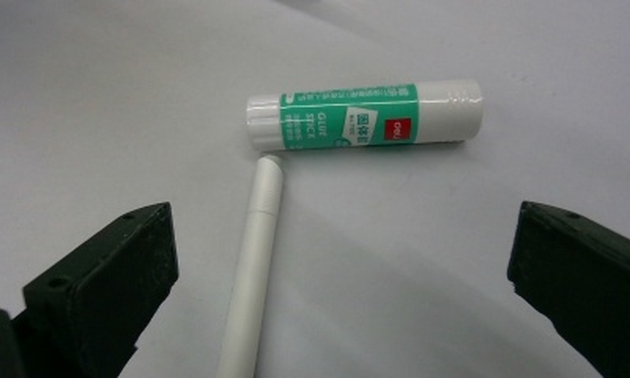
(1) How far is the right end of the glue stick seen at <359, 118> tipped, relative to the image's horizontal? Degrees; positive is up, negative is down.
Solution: 4
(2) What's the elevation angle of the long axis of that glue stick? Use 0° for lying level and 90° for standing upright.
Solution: 0 degrees
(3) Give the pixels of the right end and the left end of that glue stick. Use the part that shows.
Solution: <482, 109> and <247, 126>
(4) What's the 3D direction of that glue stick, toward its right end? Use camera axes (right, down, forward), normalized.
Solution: x=1.00, y=-0.05, z=-0.08
